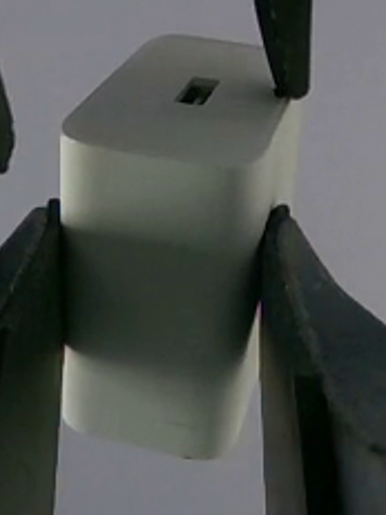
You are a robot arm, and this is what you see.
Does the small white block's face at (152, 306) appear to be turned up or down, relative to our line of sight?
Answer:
Down.
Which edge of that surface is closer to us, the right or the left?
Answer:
Right.
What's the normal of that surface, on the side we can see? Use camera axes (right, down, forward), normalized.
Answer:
x=-0.18, y=0.54, z=-0.82
